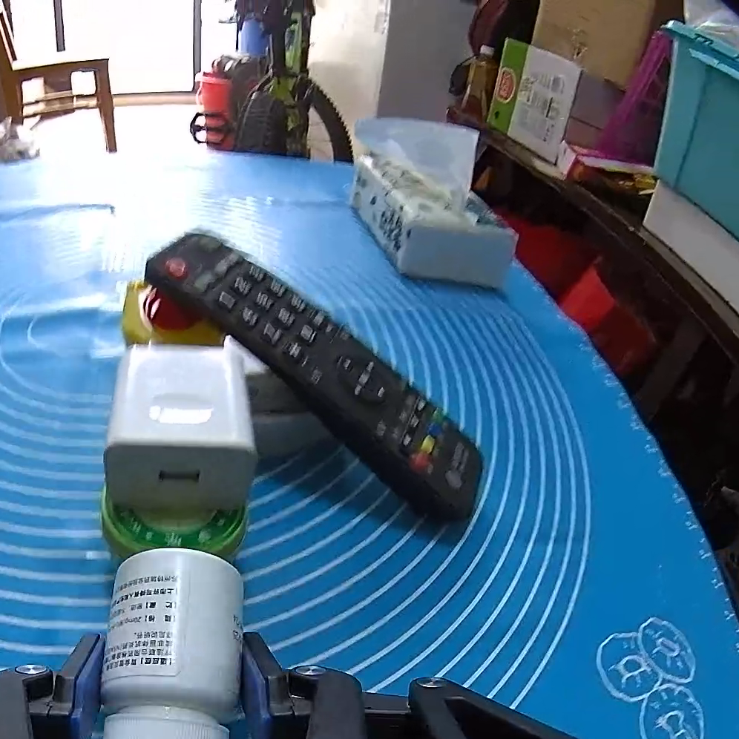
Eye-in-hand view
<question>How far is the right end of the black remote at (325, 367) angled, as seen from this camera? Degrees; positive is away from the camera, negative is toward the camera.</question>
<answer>4</answer>
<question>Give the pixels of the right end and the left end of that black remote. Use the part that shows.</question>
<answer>(476, 508) and (161, 242)</answer>
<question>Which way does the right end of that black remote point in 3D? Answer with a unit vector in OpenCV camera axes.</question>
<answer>(0.75, 0.65, 0.12)</answer>
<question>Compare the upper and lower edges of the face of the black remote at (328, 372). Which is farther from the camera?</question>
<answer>the upper edge</answer>
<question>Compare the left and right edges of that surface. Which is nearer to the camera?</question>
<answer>the left edge</answer>
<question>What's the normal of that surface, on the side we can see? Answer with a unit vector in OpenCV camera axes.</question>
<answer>(0.57, -0.57, -0.59)</answer>
